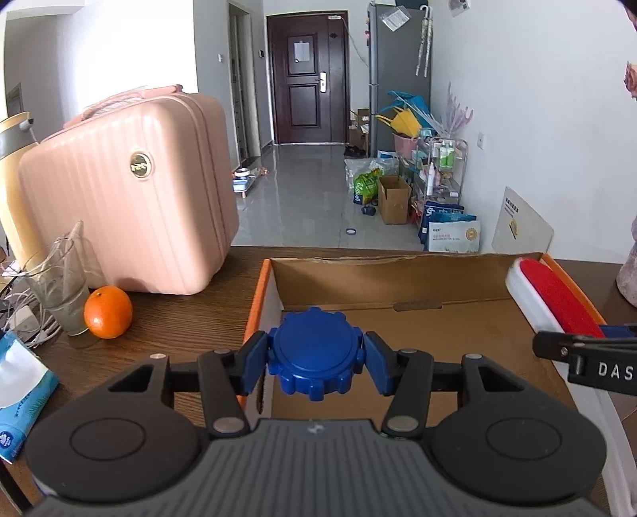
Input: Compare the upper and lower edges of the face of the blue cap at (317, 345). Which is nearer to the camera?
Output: Lower.
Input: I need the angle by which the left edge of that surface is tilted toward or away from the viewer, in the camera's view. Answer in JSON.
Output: {"direction": "away", "degrees": 1}
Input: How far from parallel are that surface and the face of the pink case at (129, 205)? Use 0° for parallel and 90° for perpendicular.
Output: 88°.
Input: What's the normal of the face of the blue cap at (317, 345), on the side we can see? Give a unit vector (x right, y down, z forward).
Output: x=-0.01, y=-0.84, z=-0.55
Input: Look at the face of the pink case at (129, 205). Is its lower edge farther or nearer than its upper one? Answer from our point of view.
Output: Farther.
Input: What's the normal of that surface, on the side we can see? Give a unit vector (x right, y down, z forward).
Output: x=-0.03, y=0.57, z=-0.82
